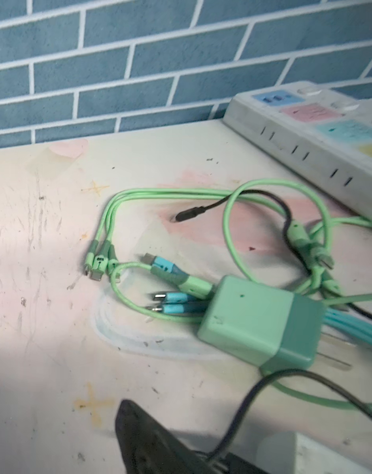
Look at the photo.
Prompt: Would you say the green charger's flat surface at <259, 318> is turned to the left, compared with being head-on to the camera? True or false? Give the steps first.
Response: Normal (right, down, forward): [0.16, -0.63, -0.76]
Result: false

